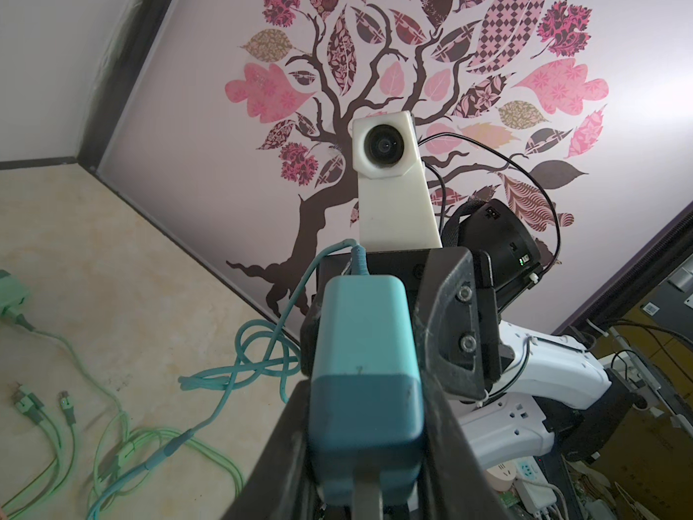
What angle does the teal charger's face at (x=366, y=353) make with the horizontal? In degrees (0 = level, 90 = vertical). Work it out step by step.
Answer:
Normal (right, down, forward): [-0.02, -0.73, -0.68]
Up: [0.57, -0.72, -0.40]
Result: 38°
